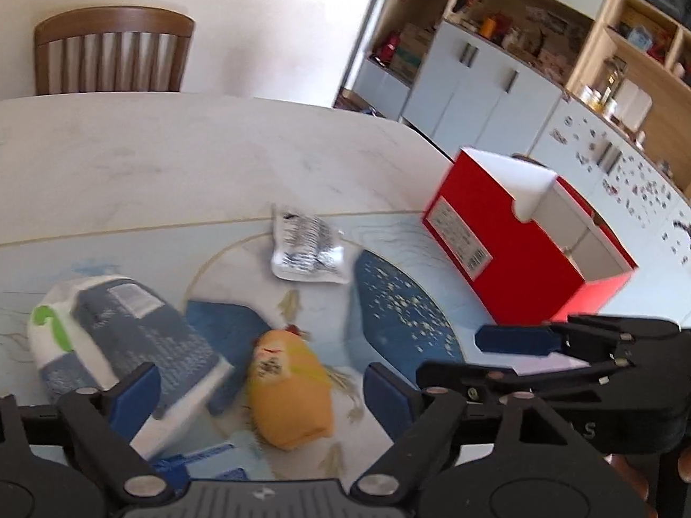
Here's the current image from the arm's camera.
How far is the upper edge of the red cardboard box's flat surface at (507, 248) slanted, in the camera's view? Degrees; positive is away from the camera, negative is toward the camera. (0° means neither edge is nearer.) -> -2
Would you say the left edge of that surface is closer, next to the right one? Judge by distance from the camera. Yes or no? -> no
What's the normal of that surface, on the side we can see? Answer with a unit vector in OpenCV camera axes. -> [-0.82, 0.06, -0.58]
